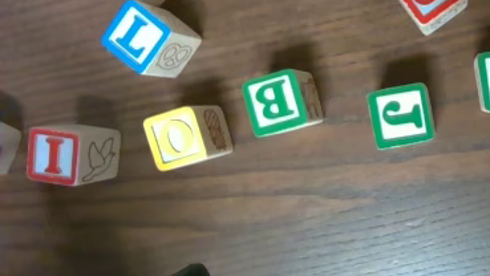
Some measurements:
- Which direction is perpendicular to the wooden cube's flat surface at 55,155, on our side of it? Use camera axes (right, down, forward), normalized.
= x=-0.43, y=0.07, z=-0.90
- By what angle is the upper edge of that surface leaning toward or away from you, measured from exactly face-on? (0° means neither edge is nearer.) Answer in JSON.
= {"direction": "toward", "degrees": 8}
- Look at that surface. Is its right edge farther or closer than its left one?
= closer
